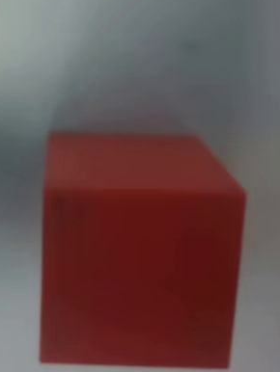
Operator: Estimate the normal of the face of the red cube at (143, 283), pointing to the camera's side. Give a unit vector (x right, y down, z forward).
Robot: x=0.15, y=0.28, z=-0.95
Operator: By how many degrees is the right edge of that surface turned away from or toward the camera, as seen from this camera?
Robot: Away by 9°.
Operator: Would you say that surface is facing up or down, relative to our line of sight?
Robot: Down.
